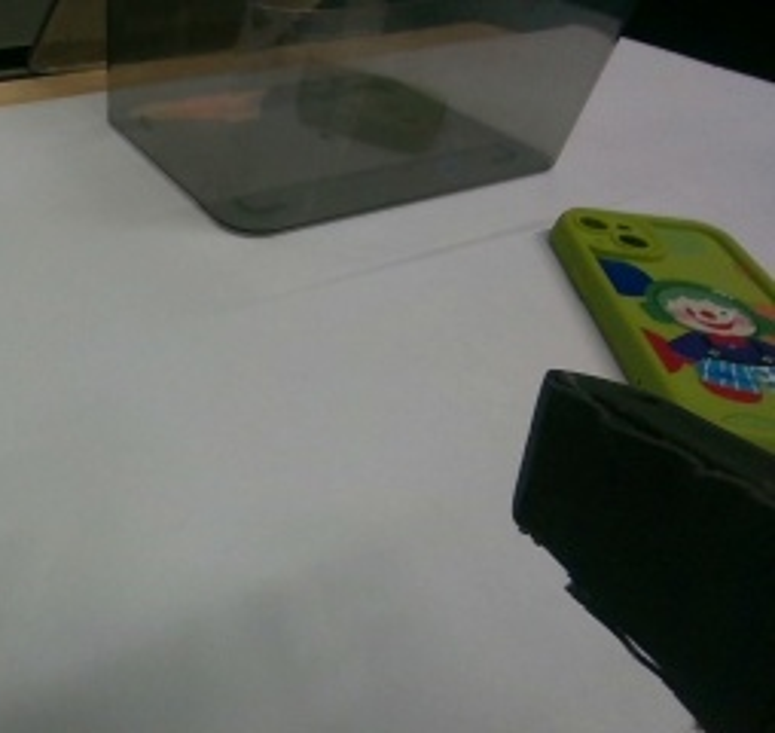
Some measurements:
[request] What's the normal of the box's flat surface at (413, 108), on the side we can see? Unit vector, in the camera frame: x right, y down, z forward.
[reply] [0.63, 0.62, -0.46]
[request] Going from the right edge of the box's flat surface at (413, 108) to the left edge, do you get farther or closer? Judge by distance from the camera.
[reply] Closer.
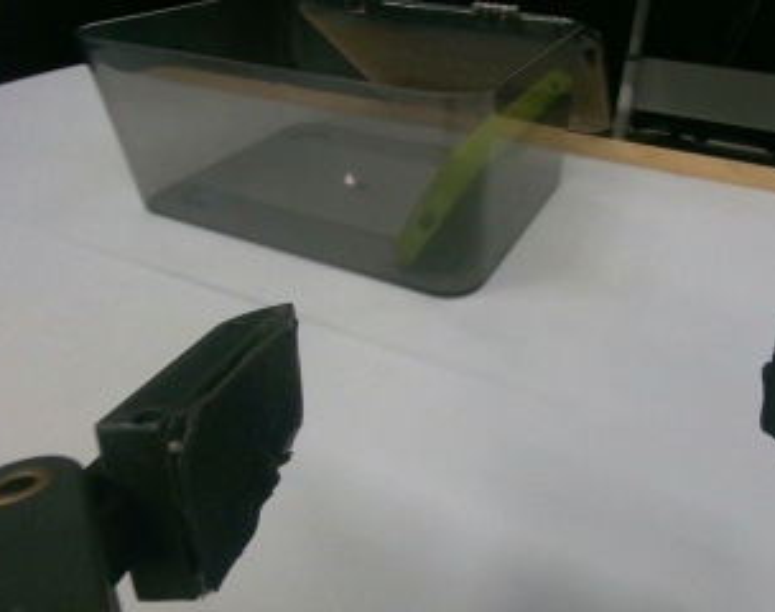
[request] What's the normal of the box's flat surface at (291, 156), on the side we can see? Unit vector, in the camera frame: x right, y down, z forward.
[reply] [-0.51, 0.57, -0.64]
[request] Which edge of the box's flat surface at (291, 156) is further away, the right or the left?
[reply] Left.
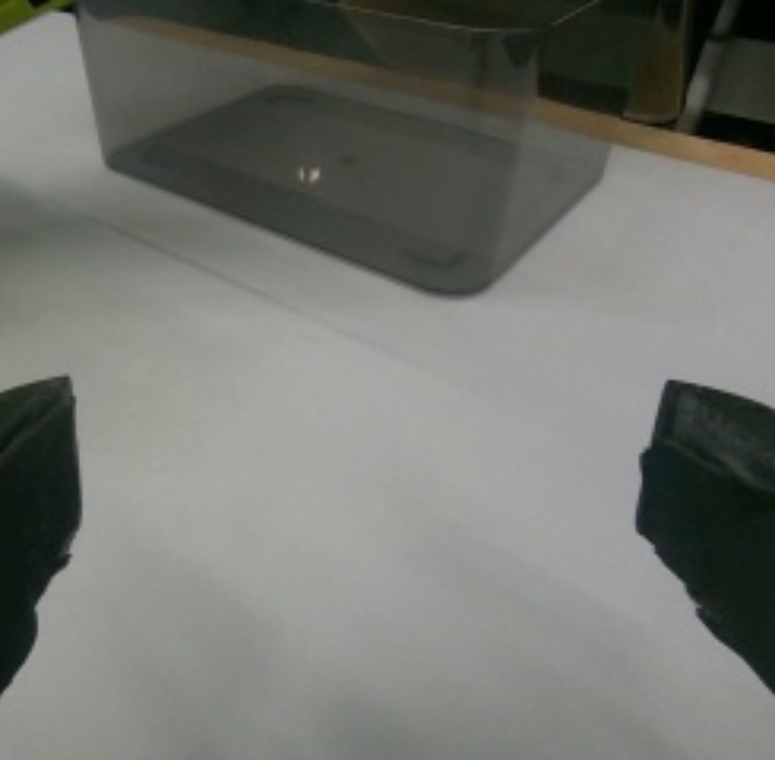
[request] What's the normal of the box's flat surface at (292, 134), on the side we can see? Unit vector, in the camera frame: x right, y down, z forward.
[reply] [-0.53, 0.52, -0.66]
